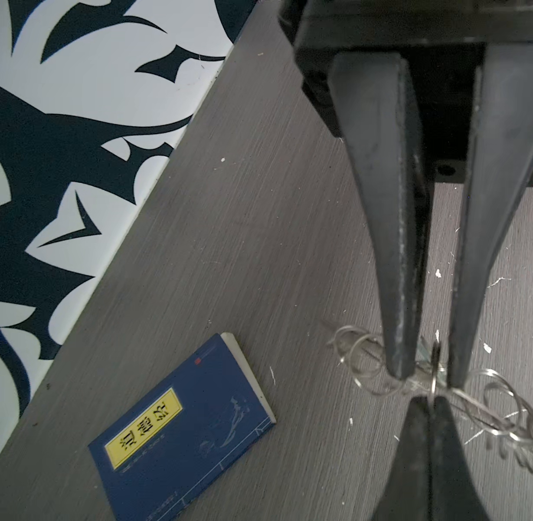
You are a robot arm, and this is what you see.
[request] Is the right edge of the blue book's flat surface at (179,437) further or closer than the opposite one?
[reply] Closer.
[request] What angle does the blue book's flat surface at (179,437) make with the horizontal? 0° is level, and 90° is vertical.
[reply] 5 degrees.
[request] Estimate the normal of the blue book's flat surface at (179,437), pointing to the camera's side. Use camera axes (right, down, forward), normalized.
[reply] x=-0.54, y=-0.27, z=-0.80
